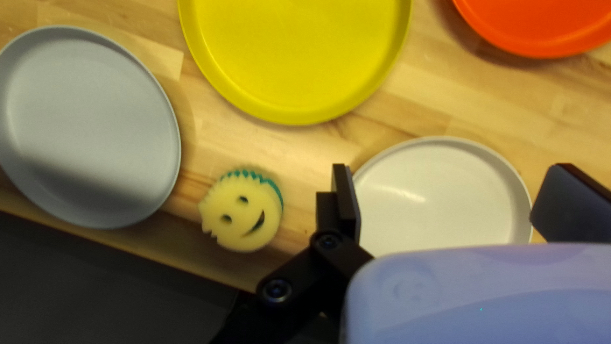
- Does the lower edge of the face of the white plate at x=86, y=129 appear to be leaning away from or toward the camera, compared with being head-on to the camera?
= Away
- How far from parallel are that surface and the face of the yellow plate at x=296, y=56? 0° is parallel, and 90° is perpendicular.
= 1°
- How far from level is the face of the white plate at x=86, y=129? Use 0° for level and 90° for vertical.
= 2°
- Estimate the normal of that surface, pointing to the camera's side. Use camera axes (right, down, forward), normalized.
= (-0.05, 0.28, -0.96)
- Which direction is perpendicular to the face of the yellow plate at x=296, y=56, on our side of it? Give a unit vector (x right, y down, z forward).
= (-0.07, 0.29, -0.95)
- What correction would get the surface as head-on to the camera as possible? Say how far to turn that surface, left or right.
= Turn it right by 6°
